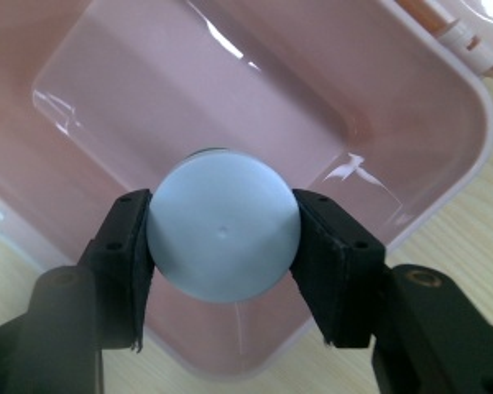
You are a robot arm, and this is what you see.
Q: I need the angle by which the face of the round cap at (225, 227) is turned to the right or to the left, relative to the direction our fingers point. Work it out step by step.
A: Normal (right, down, forward): x=0.13, y=0.00, z=-0.99
Fingers: x=-0.16, y=-0.31, z=0.94
Result: Left by 2°
